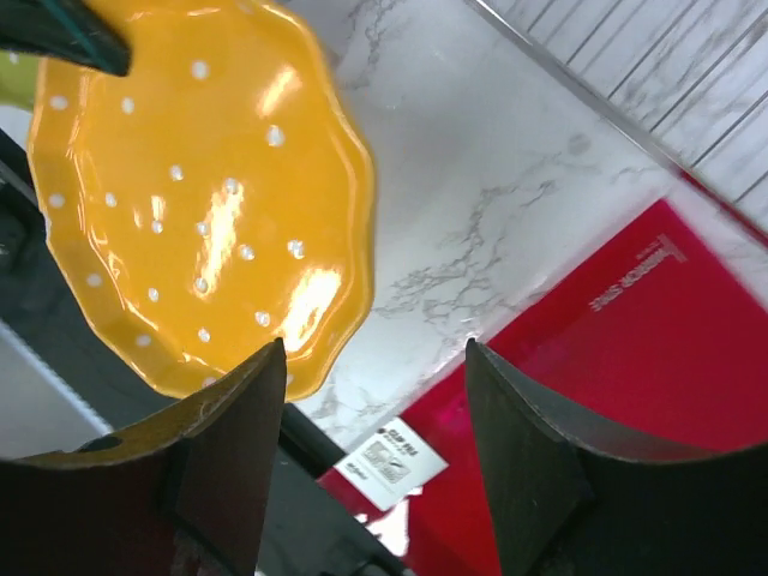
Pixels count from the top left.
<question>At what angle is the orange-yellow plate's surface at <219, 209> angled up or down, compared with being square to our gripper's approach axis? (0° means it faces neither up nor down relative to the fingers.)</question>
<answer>up by 32°</answer>
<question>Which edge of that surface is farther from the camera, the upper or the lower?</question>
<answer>the lower edge</answer>
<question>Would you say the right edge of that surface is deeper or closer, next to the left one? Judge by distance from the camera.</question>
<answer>closer</answer>
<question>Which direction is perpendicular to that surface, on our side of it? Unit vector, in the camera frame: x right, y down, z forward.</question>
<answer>[-0.41, 0.28, -0.87]</answer>
